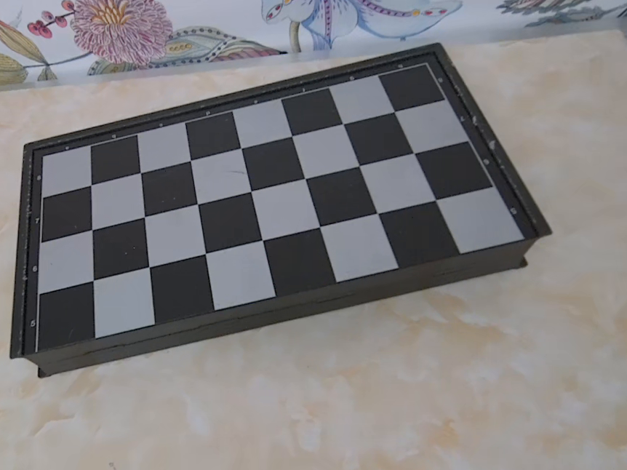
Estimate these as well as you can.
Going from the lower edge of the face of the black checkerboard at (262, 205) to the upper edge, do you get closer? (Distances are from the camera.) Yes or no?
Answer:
No.
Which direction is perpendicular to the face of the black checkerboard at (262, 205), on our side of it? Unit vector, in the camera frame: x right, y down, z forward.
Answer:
[0.02, -0.52, -0.86]
